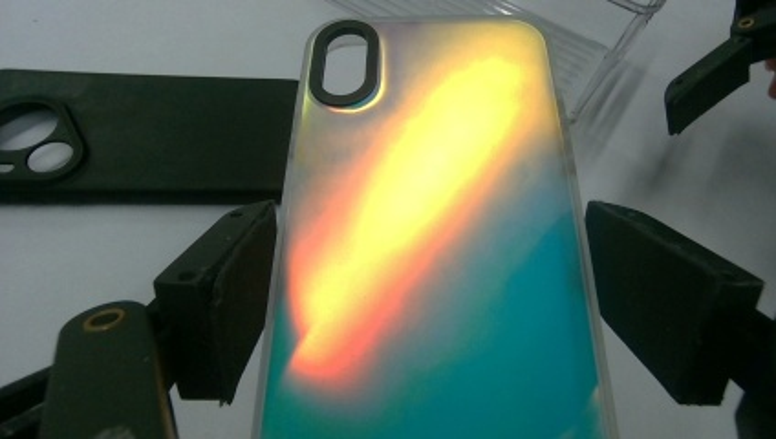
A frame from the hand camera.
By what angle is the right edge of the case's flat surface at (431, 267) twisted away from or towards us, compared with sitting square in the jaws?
1° towards
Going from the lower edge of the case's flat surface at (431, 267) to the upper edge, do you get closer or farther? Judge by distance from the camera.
farther
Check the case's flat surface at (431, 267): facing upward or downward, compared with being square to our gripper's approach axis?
up
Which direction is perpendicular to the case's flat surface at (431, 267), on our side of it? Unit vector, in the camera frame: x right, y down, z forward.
x=-0.02, y=-0.34, z=-0.94
